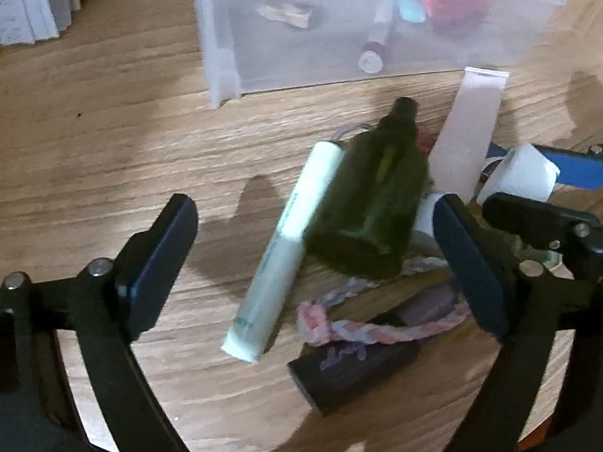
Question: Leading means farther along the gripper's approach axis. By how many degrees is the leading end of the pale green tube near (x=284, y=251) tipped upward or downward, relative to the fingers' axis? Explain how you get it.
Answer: Ends: upper (x=327, y=141); lower (x=239, y=359)
Axis, lower to upper (right, down, forward): [0.34, -0.89, 0.32]
Fingers: [0.02, -0.58, 0.81]
Result: 35 deg up

